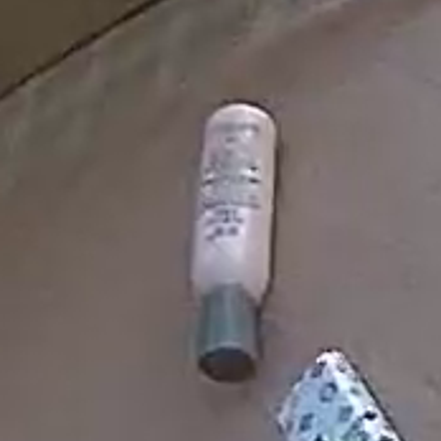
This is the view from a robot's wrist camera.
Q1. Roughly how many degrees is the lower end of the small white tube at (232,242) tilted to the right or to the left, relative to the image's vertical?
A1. left by 3 degrees

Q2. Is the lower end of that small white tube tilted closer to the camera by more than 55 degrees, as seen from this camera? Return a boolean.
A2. false

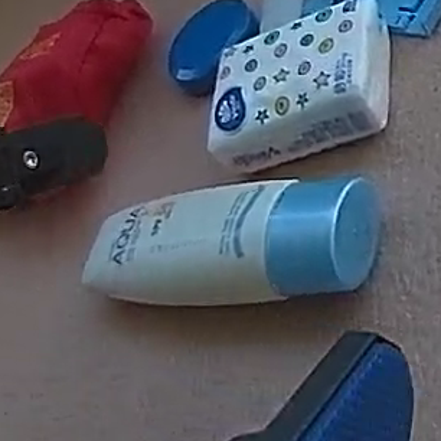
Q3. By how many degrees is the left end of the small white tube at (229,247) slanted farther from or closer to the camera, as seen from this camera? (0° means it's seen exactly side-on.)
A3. farther by 42 degrees

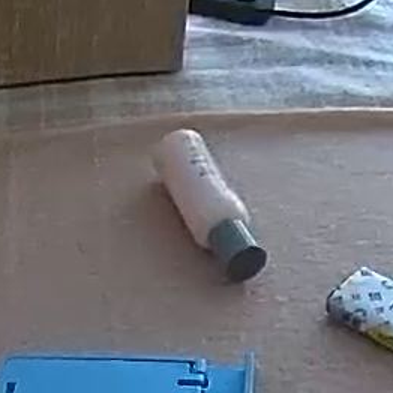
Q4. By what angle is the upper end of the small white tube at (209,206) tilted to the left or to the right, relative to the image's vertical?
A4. left by 31 degrees

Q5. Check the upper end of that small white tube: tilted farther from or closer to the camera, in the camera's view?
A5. farther

